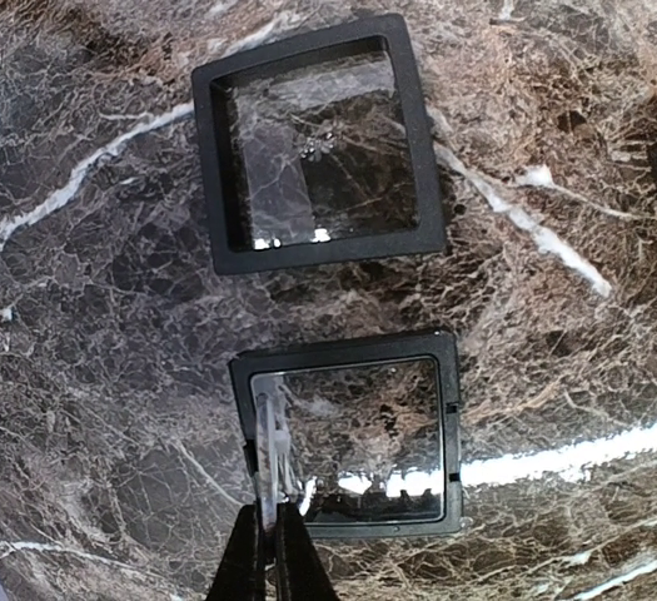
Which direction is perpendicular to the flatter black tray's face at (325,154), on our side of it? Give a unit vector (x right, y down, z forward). (-0.17, 0.15, -0.97)
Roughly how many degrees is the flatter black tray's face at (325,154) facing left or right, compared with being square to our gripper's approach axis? 20 degrees left
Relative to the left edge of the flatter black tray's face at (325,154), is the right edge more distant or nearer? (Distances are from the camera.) nearer
